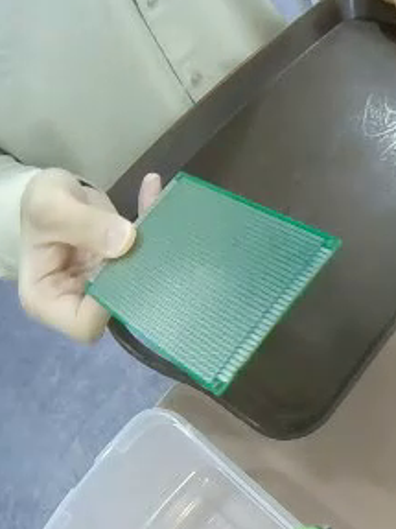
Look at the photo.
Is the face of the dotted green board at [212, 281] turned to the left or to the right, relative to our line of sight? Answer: To the left
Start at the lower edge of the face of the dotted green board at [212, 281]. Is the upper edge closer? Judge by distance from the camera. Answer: No
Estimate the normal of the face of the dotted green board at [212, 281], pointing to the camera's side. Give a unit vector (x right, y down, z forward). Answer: (-0.44, -0.52, -0.73)
